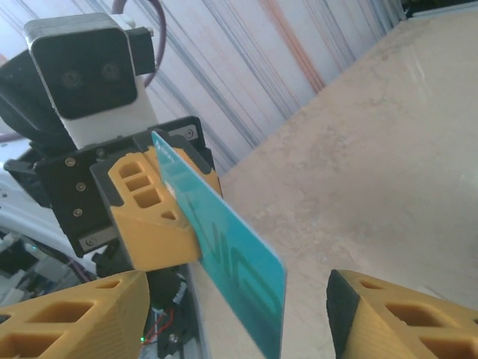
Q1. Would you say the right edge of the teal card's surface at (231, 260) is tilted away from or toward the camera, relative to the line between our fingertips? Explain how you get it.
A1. Normal (right, down, forward): x=-0.83, y=0.34, z=-0.43
Line between the fingertips: x=1.00, y=0.00, z=-0.01
Result: toward the camera

